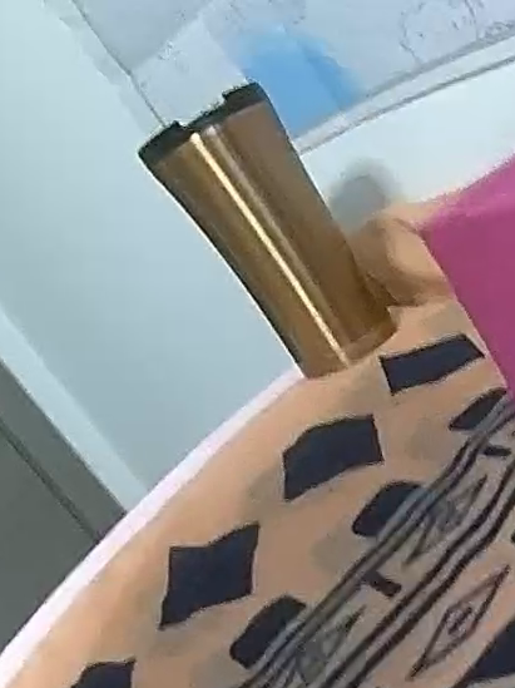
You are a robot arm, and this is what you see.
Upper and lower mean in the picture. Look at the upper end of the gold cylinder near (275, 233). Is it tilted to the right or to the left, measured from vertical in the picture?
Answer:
Left.
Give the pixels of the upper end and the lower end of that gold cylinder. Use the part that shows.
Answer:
(185, 115) and (362, 357)
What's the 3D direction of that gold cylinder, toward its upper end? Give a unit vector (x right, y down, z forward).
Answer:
[-0.58, -0.78, -0.24]
